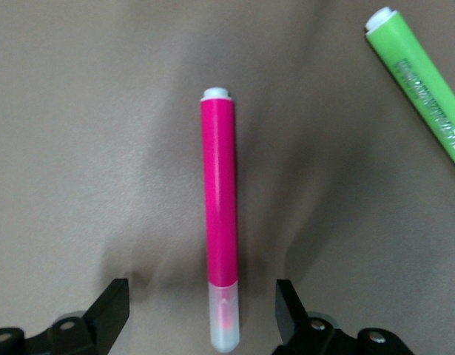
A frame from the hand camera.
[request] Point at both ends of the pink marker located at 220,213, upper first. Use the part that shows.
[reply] 216,87 and 225,352
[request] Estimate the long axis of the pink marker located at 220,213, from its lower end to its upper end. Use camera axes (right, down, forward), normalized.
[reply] (-0.03, -0.99, -0.10)
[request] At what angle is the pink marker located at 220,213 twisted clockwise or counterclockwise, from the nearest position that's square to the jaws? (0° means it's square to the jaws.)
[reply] counterclockwise by 1 deg
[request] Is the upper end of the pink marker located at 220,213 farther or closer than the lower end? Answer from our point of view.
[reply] closer
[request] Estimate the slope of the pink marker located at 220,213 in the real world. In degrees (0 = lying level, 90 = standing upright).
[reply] 2 deg
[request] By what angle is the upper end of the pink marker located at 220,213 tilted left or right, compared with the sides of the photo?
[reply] left by 2 deg
